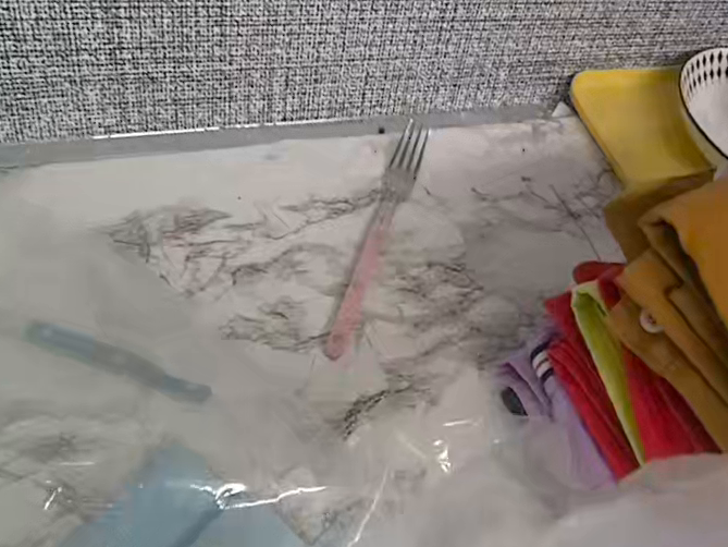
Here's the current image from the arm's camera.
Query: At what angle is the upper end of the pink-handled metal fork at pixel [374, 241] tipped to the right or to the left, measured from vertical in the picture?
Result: 21° to the right.
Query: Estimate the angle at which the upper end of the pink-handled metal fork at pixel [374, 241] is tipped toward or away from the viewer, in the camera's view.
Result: 44° away from the viewer.
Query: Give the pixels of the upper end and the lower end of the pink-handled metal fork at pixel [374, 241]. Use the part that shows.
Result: [419, 121] and [330, 358]
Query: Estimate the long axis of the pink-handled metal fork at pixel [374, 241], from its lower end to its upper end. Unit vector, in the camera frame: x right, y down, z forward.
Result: x=0.28, y=-0.71, z=0.65
